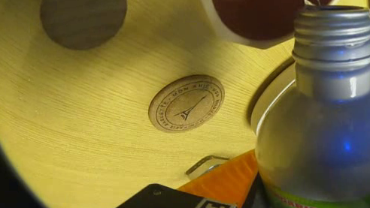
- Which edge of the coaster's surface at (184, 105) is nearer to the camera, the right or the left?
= The left edge.
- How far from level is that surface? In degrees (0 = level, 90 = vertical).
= 2 degrees.
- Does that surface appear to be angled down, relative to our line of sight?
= Yes.
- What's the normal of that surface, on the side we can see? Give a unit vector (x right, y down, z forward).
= x=0.43, y=0.63, z=-0.64
